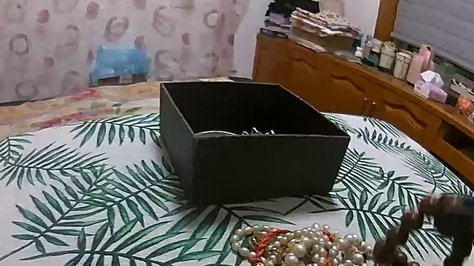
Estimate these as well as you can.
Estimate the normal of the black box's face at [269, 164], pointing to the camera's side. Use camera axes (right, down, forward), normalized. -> x=0.35, y=0.44, z=-0.82
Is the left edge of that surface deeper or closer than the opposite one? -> Closer
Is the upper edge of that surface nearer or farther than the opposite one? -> Nearer
